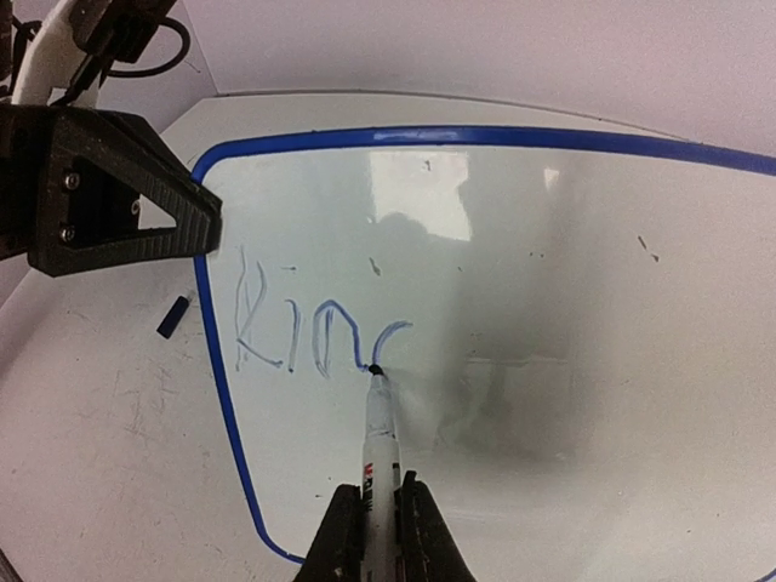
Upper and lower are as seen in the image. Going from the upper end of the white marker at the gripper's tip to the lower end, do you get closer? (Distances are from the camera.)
yes

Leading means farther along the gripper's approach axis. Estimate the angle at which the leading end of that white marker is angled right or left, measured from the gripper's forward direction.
0 degrees

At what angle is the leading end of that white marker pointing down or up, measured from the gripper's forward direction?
9 degrees down

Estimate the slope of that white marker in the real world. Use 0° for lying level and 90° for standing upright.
34 degrees

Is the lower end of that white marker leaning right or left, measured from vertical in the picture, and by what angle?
0 degrees

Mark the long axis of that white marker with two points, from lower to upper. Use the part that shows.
column 381, row 581 and column 381, row 365

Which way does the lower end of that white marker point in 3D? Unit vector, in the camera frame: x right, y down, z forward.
(0.02, 0.29, -0.96)

